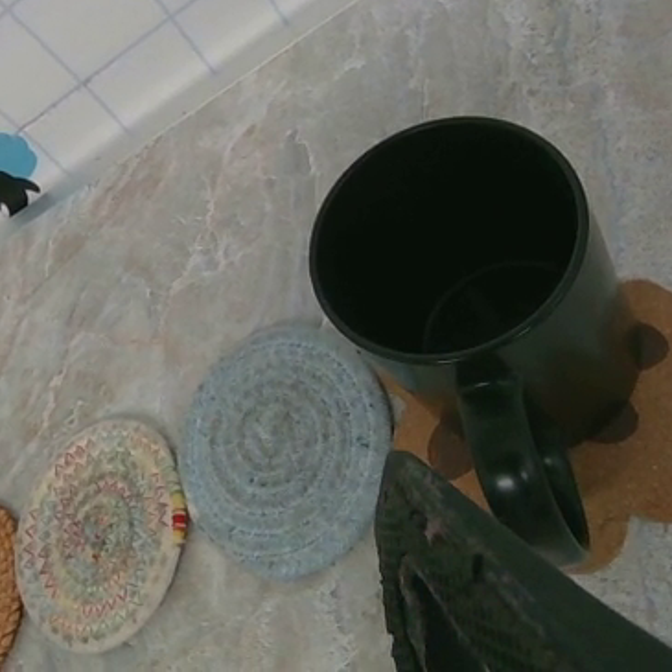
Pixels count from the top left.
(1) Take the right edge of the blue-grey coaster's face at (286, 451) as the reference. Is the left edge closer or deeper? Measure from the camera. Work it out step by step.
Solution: Normal (right, down, forward): (-0.43, -0.36, -0.83)
Result: deeper
